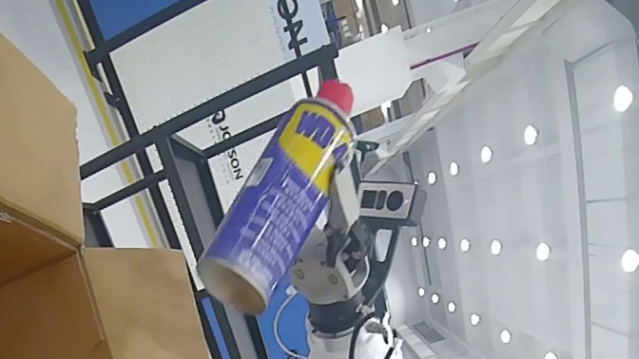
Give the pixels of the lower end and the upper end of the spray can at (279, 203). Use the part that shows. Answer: (223, 302) and (348, 86)
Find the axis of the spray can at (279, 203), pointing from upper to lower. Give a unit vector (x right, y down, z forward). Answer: [-0.44, 0.69, -0.58]
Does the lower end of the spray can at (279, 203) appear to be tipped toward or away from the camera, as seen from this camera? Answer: Toward.
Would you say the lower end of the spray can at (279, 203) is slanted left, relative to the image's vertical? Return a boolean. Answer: True
